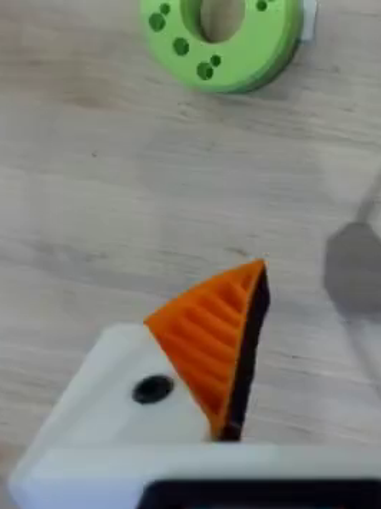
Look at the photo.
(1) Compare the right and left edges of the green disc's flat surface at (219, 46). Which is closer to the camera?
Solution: right
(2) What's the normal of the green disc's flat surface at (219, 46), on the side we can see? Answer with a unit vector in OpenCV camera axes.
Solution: (-0.47, 0.18, -0.86)
